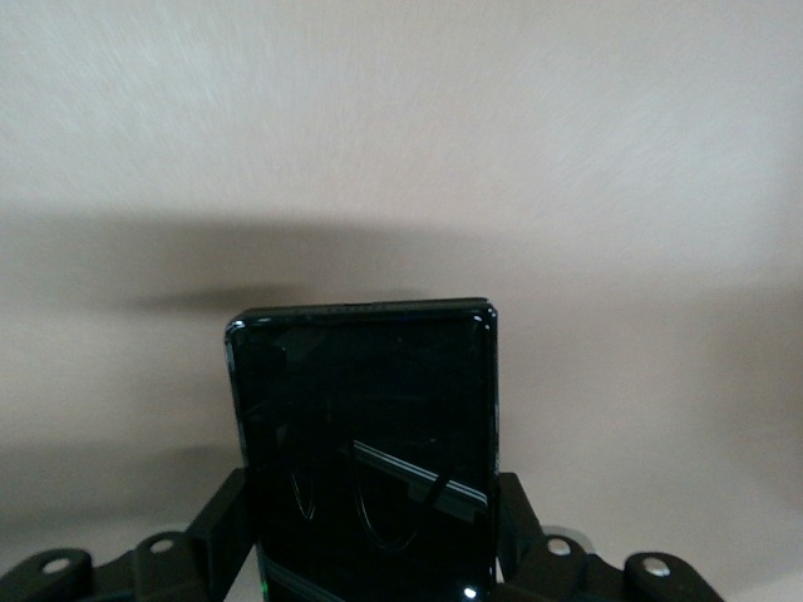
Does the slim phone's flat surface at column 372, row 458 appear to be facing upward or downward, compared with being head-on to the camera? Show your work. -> Normal (right, down, forward): [-0.04, 0.21, -0.98]
Result: downward
